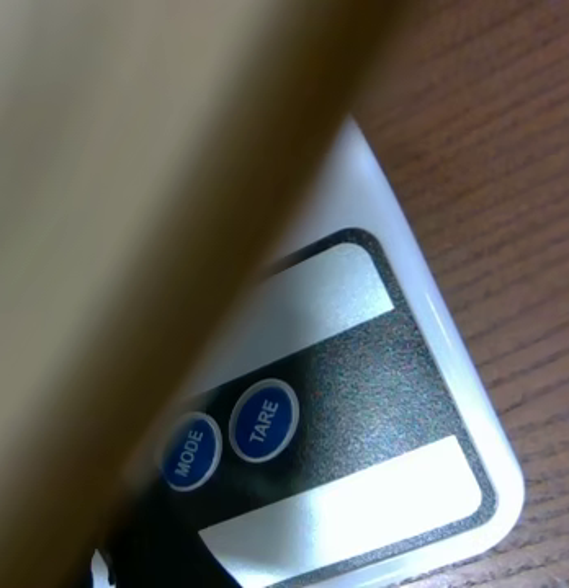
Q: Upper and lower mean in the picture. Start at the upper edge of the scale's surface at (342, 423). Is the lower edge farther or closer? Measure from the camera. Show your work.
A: Normal (right, down, forward): [0.16, 0.16, -0.97]
Result: farther
